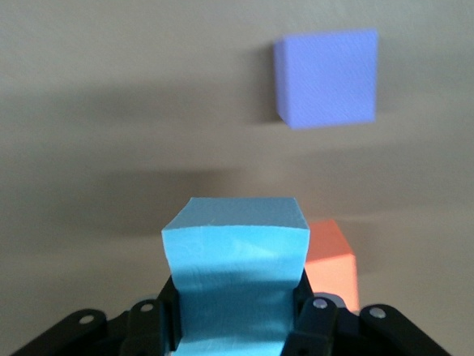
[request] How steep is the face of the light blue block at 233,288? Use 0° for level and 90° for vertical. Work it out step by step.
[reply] Normal (right, down, forward): (-0.05, 0.23, -0.97)
Up: (0.01, 0.38, -0.93)
Result: 10°
